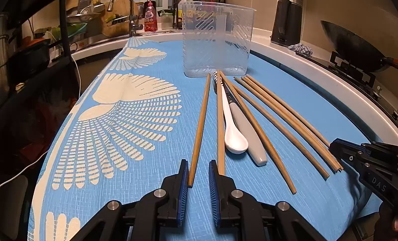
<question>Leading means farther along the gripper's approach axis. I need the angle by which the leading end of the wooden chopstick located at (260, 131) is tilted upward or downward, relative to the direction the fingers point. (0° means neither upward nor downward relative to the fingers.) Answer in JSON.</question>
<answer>{"direction": "up", "degrees": 27}</answer>
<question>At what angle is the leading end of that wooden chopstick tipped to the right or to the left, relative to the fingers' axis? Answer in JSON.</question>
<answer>{"direction": "left", "degrees": 12}</answer>
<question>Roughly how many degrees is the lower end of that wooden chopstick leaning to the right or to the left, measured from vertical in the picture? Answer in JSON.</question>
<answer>{"direction": "right", "degrees": 32}</answer>
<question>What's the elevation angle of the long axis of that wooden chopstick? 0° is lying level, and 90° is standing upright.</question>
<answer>3°.</answer>
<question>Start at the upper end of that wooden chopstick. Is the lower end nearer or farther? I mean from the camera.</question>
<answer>Nearer.</answer>
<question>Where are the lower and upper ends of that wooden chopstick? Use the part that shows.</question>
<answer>(294, 194) and (219, 72)</answer>
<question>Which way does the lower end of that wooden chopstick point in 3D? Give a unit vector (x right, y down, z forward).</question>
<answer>(0.18, 0.64, -0.74)</answer>
